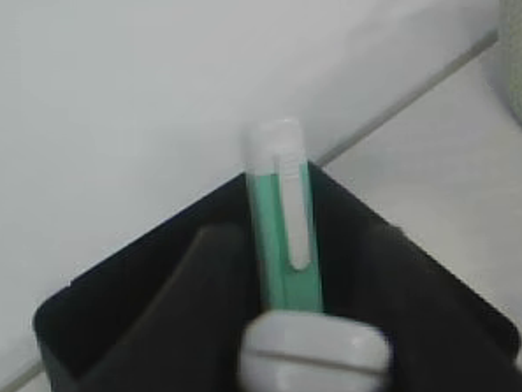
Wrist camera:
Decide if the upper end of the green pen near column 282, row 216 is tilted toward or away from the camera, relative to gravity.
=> away
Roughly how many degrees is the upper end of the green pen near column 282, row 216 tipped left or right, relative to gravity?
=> 12° left
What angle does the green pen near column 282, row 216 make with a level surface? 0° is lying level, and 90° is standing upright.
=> 53°
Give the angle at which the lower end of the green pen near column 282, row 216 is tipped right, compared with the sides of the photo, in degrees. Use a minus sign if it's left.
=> 8
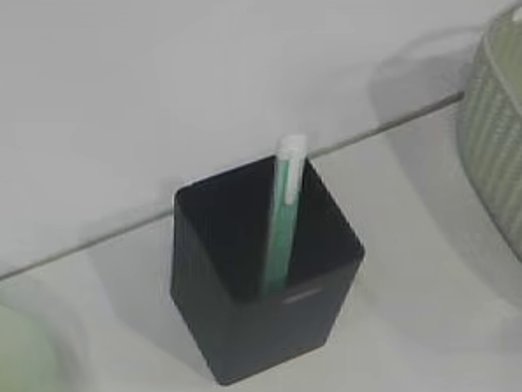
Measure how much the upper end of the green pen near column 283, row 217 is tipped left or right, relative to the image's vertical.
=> 7° right
